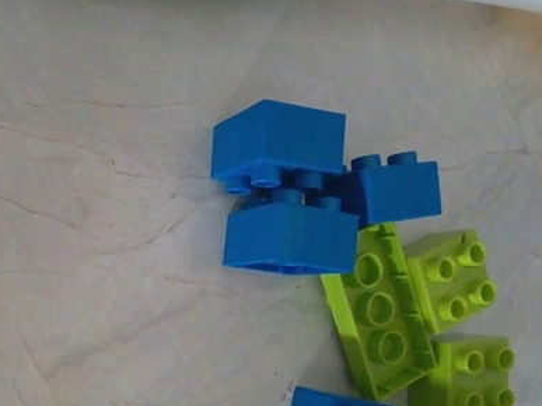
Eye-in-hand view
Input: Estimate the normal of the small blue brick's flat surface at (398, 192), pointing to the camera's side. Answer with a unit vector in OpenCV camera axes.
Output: (0.55, -0.15, -0.82)
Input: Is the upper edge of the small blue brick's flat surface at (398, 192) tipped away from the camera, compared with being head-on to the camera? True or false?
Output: True.
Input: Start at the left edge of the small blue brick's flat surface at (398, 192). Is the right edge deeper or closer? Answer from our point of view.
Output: Deeper.
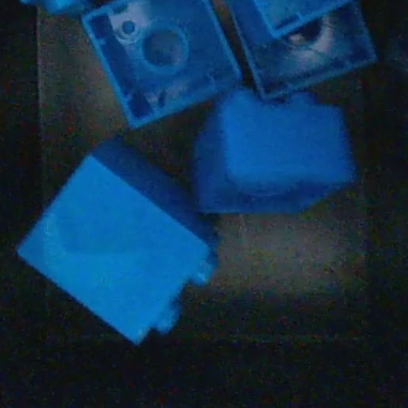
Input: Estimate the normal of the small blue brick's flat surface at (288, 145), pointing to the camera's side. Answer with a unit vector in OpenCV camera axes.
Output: (0.06, -0.29, -0.95)
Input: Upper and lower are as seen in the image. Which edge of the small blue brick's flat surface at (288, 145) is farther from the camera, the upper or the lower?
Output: The upper edge.
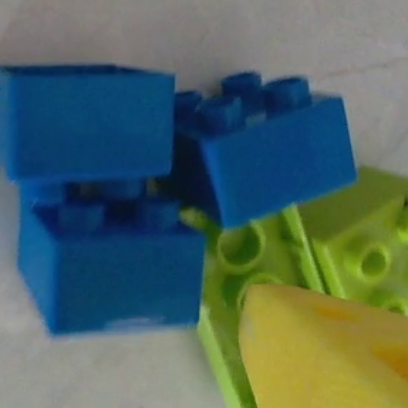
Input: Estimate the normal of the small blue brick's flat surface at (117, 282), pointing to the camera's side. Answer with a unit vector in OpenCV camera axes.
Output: (0.47, 0.28, -0.84)
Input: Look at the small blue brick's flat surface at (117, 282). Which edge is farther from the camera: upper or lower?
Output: The lower edge.
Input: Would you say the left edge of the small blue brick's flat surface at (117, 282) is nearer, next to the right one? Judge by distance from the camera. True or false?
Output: True.
